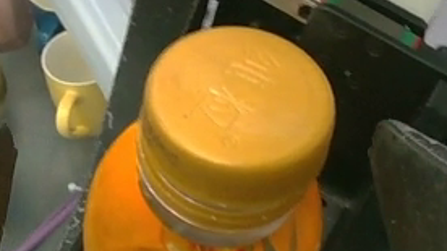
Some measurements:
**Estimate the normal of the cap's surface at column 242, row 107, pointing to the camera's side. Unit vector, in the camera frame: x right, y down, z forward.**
[0.12, -0.54, -0.84]

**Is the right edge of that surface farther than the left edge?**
yes

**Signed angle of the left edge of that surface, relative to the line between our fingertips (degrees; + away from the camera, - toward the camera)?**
-6

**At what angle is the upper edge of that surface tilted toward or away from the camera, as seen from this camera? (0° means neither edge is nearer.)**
34 degrees away from the camera

